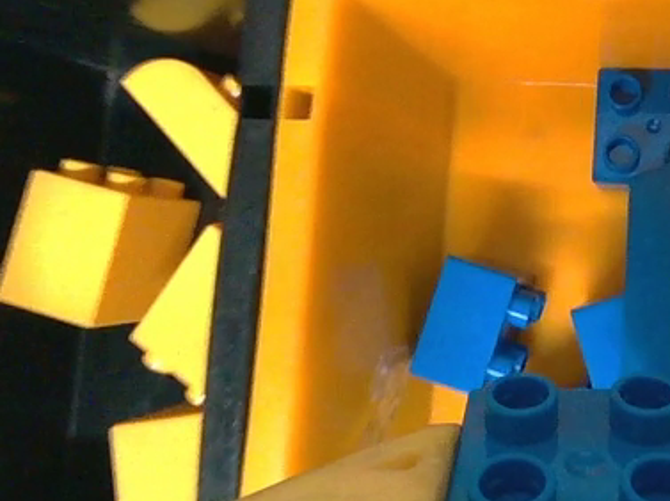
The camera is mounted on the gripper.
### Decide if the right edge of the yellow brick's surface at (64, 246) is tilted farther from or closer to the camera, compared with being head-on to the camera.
Closer.

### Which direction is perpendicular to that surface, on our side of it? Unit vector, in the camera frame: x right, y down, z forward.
(-0.42, -0.02, -0.91)

